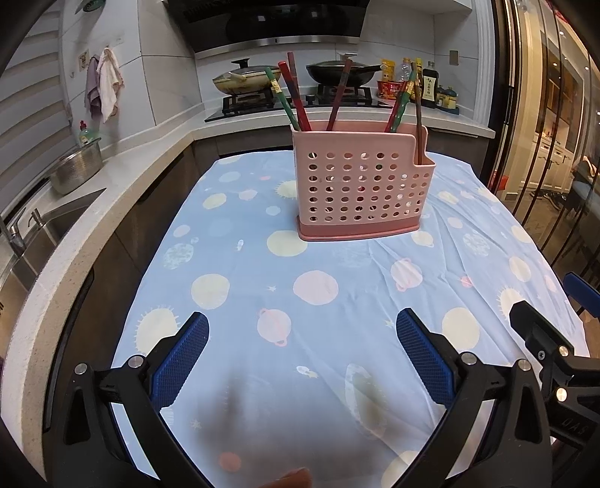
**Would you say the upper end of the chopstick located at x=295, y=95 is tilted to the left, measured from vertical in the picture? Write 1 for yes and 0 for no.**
1

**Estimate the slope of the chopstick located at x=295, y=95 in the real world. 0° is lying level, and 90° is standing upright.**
66 deg

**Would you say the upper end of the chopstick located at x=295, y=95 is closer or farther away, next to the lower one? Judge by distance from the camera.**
Closer

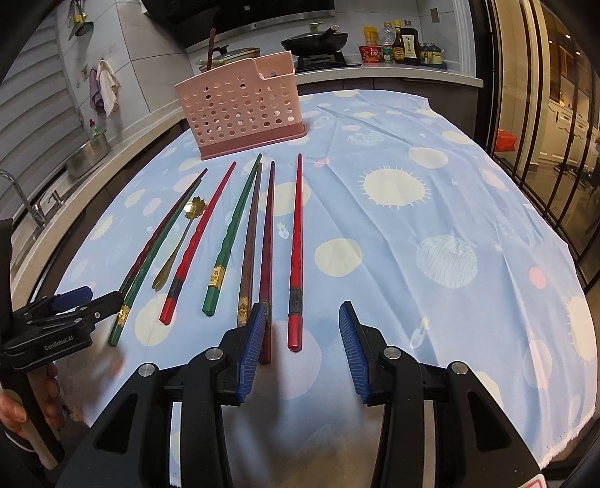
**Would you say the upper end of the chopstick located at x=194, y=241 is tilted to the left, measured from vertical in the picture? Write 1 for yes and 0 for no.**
0

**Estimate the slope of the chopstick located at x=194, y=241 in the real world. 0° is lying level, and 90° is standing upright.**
0 deg

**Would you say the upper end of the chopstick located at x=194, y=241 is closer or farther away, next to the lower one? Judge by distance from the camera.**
Farther away

